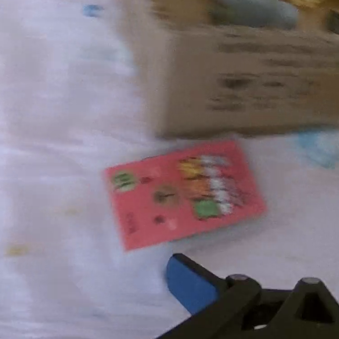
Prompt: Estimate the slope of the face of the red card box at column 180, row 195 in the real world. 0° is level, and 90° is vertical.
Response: 2°

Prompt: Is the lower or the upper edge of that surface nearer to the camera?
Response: lower

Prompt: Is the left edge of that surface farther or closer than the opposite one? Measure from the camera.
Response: closer

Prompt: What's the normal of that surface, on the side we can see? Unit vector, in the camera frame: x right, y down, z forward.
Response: [0.15, -0.49, -0.86]

